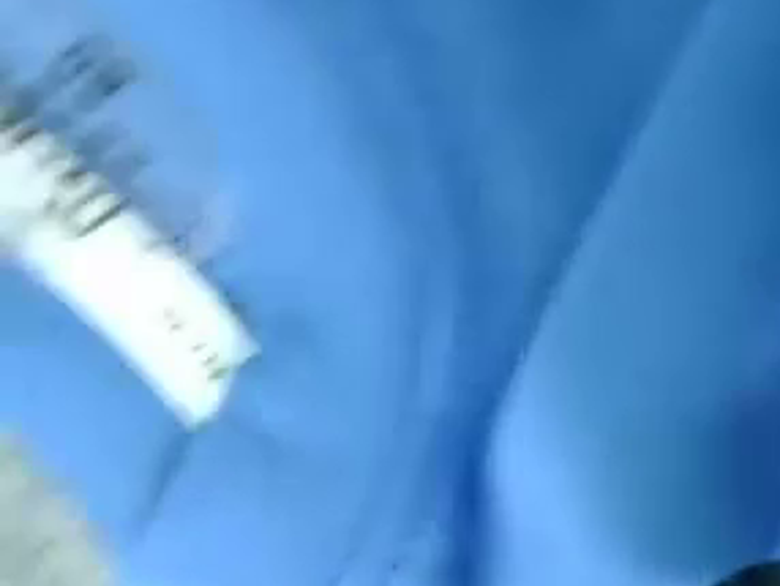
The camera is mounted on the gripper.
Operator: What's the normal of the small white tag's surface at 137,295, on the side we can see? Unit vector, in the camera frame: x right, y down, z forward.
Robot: (-0.26, 0.38, -0.89)
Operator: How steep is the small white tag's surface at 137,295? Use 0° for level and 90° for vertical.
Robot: 0 deg
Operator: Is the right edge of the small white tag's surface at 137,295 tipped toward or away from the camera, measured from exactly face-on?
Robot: toward
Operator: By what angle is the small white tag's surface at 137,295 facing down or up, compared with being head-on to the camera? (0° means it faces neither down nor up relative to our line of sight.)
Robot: down by 25 deg
